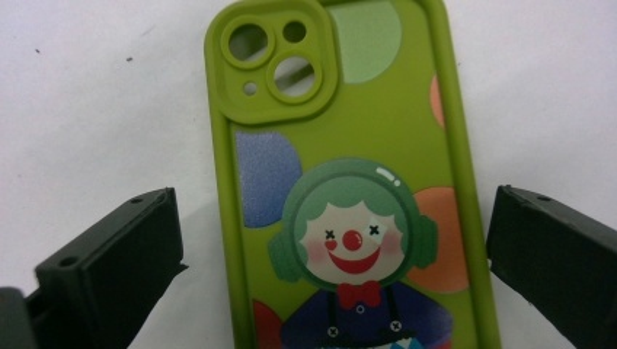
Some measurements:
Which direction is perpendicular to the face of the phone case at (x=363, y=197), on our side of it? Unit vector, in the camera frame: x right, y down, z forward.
x=-0.08, y=-0.07, z=-0.99
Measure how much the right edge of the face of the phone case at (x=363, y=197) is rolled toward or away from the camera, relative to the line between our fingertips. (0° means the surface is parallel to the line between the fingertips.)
toward the camera by 5°
